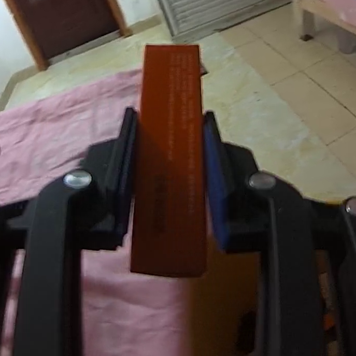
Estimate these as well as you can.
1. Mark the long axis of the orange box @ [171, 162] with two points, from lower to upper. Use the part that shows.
[171, 277] and [170, 45]
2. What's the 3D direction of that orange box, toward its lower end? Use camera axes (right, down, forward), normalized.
[0.02, 0.94, -0.33]
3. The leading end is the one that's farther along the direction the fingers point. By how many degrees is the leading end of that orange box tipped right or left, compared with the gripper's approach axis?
0 deg.
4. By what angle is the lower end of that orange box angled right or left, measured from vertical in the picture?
0 deg.
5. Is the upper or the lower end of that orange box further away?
The upper end.
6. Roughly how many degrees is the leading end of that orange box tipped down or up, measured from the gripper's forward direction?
32 deg up.
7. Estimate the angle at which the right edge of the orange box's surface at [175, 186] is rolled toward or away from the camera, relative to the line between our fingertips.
0 deg.
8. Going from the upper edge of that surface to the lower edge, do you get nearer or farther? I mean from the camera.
Nearer.
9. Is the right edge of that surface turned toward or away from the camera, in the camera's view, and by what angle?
1 deg away from the camera.
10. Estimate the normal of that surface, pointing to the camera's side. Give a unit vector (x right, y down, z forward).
[0.02, -0.33, -0.94]
